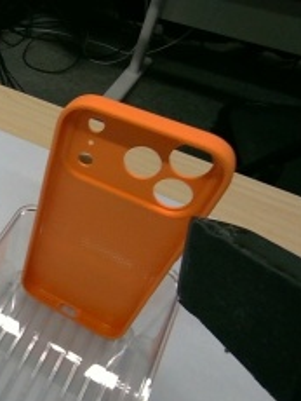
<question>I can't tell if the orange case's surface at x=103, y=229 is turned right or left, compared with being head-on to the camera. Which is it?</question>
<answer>left</answer>
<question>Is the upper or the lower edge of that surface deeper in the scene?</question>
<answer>lower</answer>
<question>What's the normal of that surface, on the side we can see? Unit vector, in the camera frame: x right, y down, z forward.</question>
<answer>[-0.23, 0.55, -0.80]</answer>
